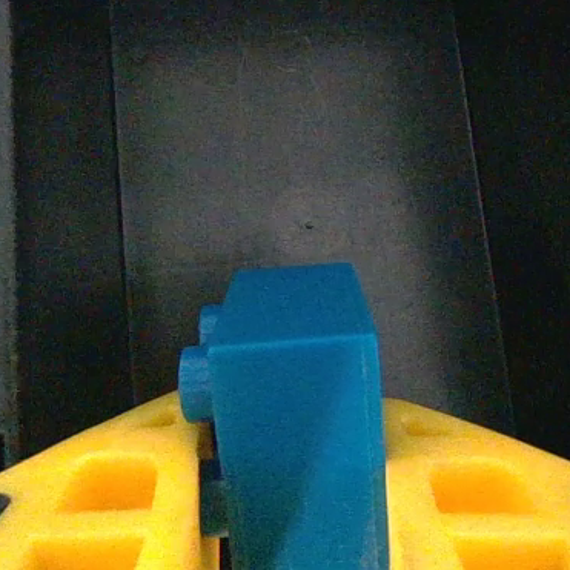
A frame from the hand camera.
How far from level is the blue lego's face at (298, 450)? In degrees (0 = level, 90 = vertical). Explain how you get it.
Normal (right, down, forward): (-0.01, 0.30, -0.95)
Up: (0.06, -0.01, -1.00)
Result: 18 degrees

